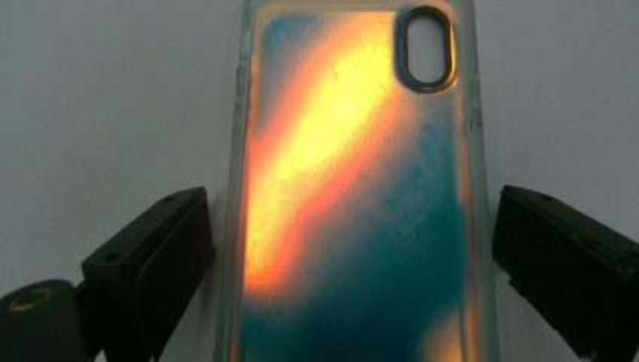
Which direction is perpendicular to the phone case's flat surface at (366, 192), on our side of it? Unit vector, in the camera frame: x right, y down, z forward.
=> [-0.01, -0.19, -0.98]
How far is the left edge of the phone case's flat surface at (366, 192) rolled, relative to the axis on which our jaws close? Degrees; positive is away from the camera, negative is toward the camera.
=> 0
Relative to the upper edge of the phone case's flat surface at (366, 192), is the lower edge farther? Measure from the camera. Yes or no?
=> No
